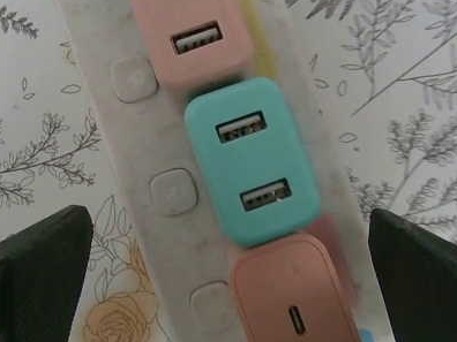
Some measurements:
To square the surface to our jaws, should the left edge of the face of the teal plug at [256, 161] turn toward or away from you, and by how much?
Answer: turn it away from me by 2 degrees
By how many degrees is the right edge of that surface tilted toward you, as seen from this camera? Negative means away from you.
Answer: -5
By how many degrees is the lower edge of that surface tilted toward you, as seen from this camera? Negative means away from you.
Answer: 2
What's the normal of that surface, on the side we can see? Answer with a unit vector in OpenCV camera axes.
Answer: (0.03, -0.01, -1.00)
